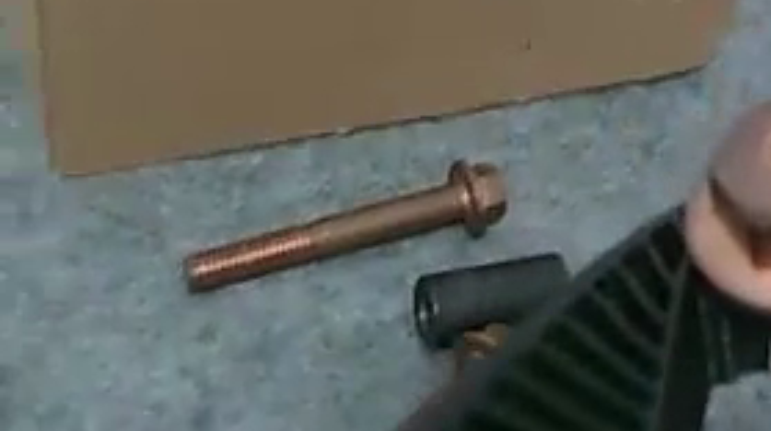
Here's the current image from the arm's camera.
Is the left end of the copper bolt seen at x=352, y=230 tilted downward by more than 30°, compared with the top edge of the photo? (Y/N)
N
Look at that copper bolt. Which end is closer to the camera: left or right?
The left end
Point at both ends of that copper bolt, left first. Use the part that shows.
x=184, y=275 and x=505, y=189
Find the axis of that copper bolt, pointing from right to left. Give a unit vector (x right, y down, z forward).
(-0.94, 0.24, -0.24)
